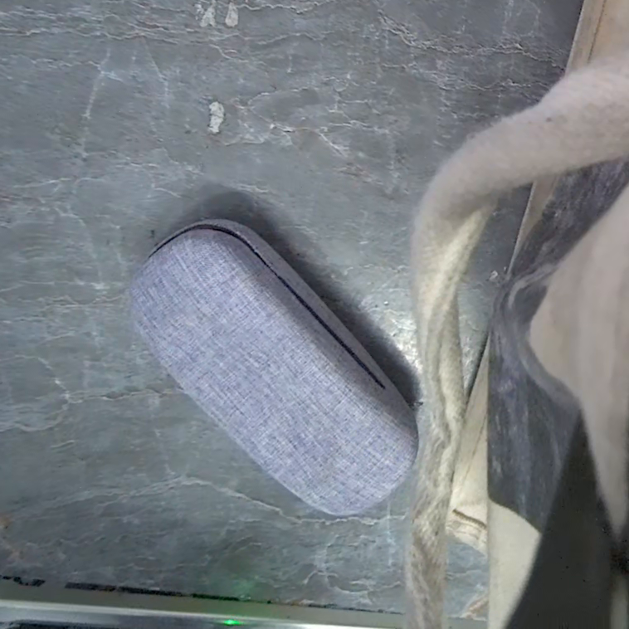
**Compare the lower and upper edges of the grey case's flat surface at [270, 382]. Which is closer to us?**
upper

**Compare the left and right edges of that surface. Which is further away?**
left

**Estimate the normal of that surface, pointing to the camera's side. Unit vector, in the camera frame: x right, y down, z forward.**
[-0.33, 0.44, -0.83]

